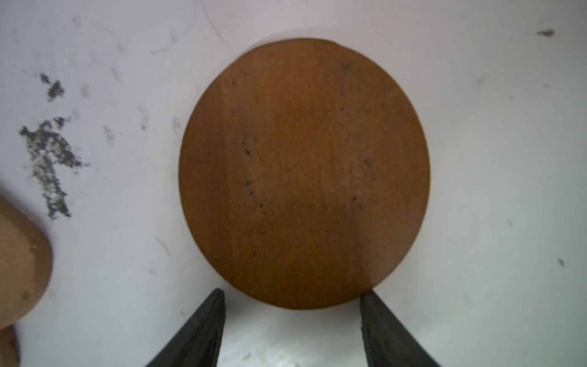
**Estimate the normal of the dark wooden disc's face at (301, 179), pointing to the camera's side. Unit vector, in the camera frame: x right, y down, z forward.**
(-0.01, -0.04, -1.00)

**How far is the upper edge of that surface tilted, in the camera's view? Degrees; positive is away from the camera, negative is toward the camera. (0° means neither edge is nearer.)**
3

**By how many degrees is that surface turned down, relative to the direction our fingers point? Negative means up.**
-29

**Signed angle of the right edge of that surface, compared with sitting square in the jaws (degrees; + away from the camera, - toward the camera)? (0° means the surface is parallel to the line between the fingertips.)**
-1

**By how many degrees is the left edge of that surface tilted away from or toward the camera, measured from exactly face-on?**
2 deg toward

